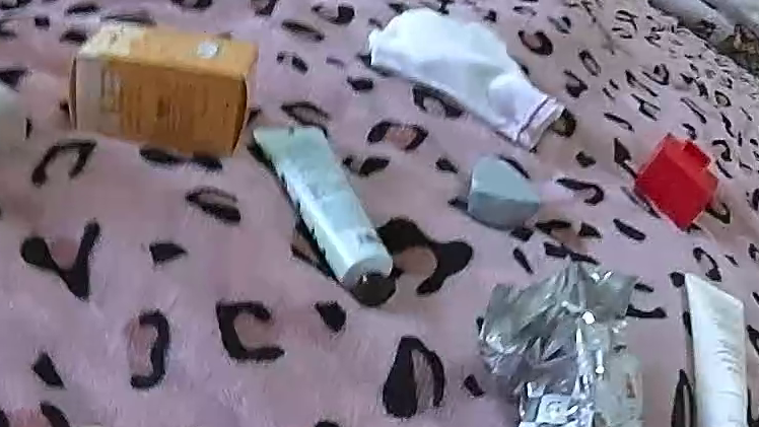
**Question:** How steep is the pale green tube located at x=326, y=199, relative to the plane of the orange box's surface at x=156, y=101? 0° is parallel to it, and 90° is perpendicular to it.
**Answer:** 64 degrees

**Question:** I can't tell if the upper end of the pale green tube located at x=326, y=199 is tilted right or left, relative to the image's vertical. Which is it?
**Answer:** left

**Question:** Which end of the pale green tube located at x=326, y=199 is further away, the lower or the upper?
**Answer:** the upper end

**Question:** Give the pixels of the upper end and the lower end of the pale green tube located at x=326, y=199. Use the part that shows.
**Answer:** x=276, y=114 and x=374, y=286

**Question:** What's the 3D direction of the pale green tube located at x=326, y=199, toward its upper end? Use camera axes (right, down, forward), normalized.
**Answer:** [-0.40, -0.65, 0.65]

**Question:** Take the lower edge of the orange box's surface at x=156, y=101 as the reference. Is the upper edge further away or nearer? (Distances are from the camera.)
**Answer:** nearer

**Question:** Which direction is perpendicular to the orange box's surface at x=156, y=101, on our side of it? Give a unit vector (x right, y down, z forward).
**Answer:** [0.03, 0.50, -0.86]

